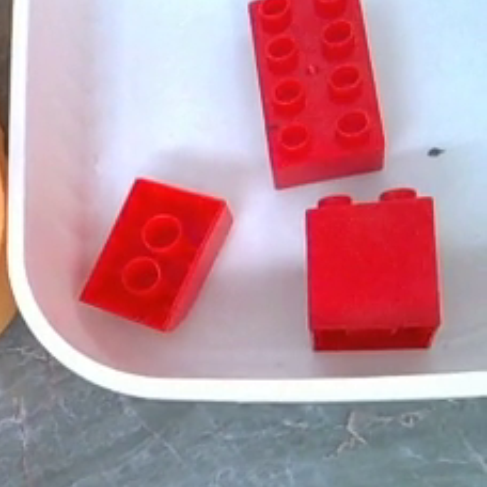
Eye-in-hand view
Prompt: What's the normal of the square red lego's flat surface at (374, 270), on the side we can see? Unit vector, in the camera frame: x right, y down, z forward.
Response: x=-0.13, y=-0.31, z=-0.94

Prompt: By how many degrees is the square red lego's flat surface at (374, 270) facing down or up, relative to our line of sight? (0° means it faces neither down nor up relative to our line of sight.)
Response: Up by 17°.

